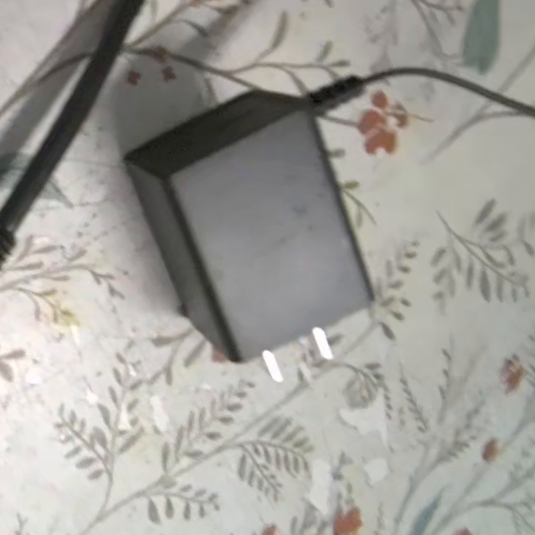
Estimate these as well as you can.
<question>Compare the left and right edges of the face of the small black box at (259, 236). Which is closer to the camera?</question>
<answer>left</answer>
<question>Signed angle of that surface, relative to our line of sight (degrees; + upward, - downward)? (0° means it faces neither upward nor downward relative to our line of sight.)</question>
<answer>-16</answer>
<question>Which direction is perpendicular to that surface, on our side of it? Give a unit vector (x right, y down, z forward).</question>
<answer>[0.53, 0.28, -0.80]</answer>
